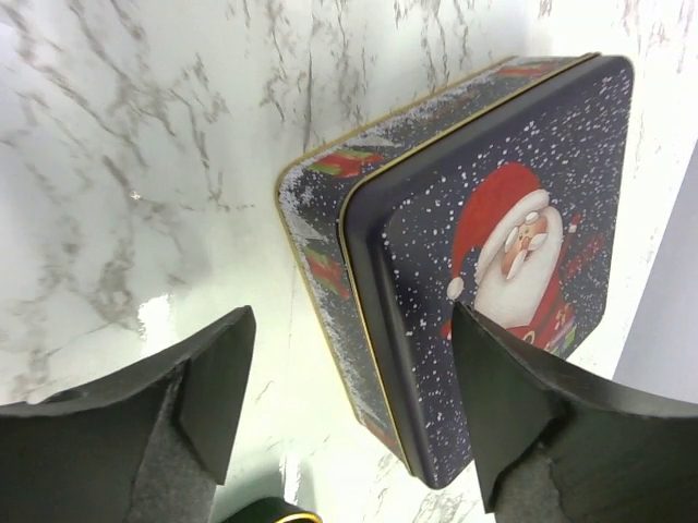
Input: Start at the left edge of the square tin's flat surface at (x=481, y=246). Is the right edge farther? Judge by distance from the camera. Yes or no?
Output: yes
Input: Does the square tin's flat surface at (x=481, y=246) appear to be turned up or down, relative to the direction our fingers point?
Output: up
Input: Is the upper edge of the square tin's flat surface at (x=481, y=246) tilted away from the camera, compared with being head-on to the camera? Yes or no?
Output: no
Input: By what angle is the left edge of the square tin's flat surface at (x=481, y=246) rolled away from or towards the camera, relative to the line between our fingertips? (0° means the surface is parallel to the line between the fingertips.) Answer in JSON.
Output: {"direction": "towards", "degrees": 37}
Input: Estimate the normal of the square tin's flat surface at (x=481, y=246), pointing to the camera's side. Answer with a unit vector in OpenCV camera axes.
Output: [0.59, 0.31, -0.74]
